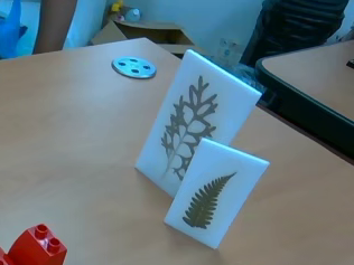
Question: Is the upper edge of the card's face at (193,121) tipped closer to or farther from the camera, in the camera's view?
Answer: Closer.

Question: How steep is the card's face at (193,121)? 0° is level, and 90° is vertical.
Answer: 89 degrees.

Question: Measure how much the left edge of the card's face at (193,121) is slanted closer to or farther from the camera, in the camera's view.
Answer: Farther by 34 degrees.

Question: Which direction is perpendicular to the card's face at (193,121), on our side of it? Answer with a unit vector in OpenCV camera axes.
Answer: (-0.57, 0.19, -0.80)

